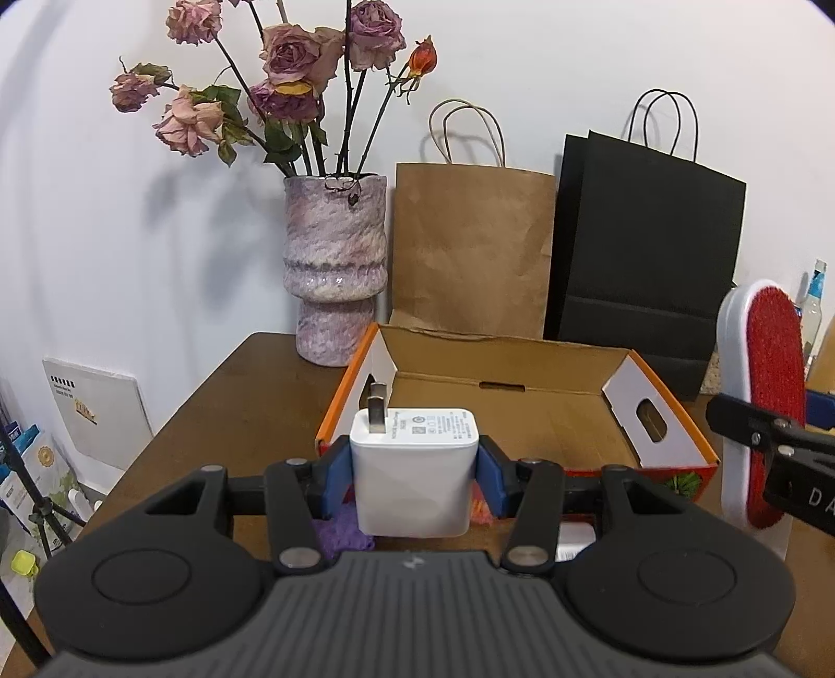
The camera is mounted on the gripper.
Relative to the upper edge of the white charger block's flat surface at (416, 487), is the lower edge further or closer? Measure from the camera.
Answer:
further
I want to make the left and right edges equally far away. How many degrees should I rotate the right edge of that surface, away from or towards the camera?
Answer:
turn it 1 degree away from the camera
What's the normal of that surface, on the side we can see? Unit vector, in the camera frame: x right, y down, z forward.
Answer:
x=-0.01, y=0.23, z=-0.97
